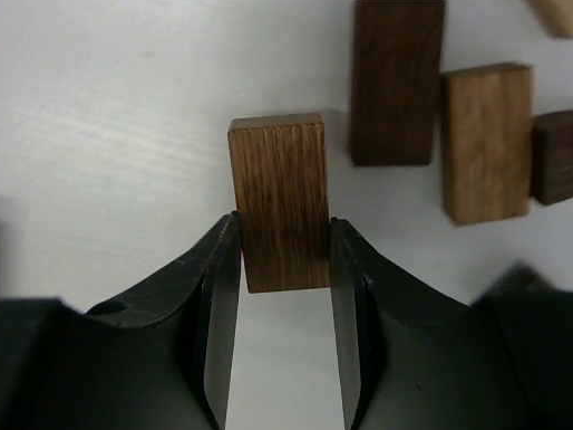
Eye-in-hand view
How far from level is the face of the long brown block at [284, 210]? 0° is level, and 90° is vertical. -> 6°.
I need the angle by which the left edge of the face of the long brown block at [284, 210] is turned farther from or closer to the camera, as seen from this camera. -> 5° farther.
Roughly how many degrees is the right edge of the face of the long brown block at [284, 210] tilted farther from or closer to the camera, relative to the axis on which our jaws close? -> 3° closer.
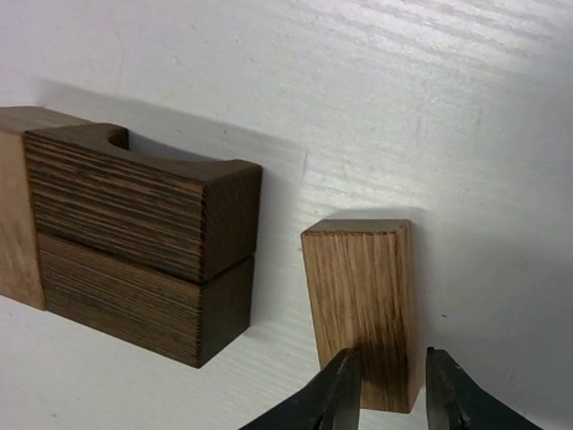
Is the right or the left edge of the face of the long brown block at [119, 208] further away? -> Left.
